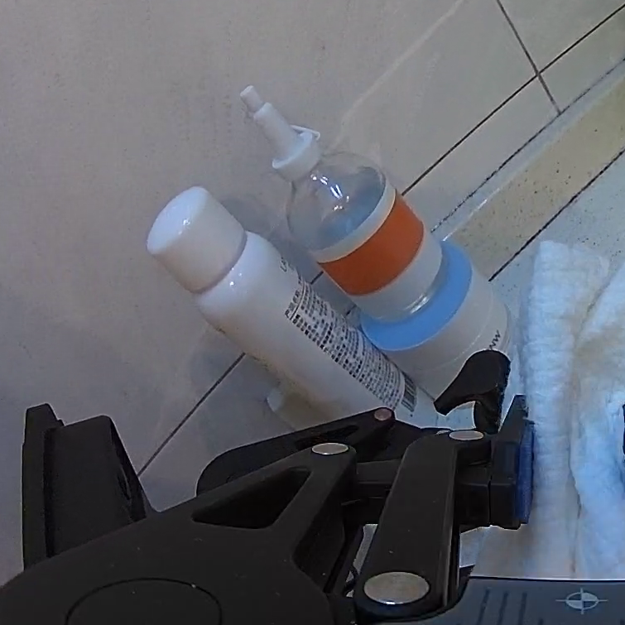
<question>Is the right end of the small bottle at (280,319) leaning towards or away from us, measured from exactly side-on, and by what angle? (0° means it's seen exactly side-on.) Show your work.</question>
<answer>Ends: right (406,421); left (162,209)
Axis, left to right (right, down, forward): (0.66, 0.57, 0.49)
Result: away by 30 deg</answer>
